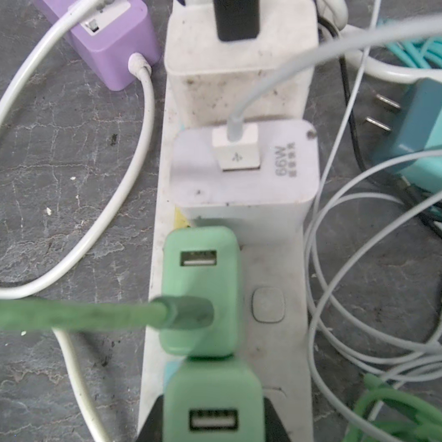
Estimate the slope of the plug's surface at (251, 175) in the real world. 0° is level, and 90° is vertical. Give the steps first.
Normal (right, down, forward): (-0.14, -0.32, -0.94)
Up: (-0.08, -0.35, -0.93)
Result: 4 degrees

